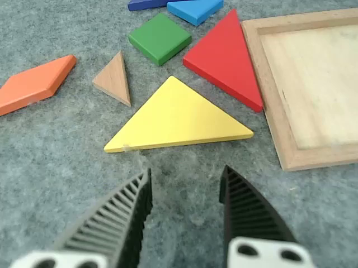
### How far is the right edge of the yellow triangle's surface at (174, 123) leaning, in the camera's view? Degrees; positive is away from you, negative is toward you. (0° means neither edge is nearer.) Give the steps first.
Normal (right, down, forward): x=-0.05, y=-0.42, z=-0.91
Result: -4

